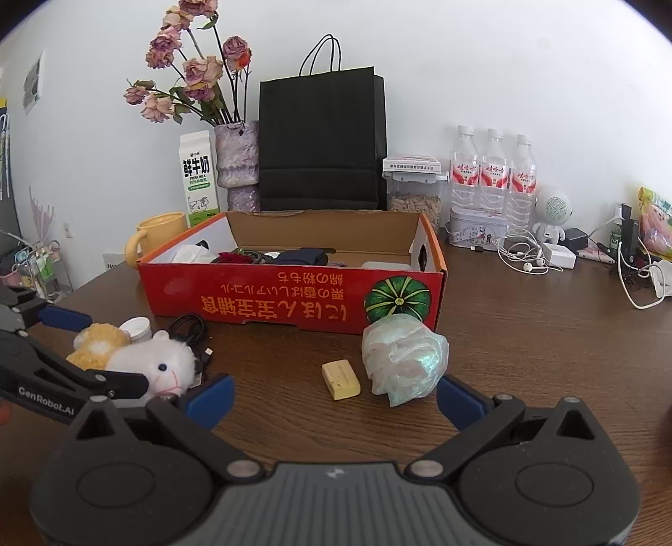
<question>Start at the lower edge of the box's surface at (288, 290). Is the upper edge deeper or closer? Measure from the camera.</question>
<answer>Closer</answer>
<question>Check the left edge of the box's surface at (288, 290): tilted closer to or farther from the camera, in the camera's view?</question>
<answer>Farther from the camera</answer>
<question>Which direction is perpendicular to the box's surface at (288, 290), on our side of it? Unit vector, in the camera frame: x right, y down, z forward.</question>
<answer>[-0.17, 0.45, -0.88]</answer>
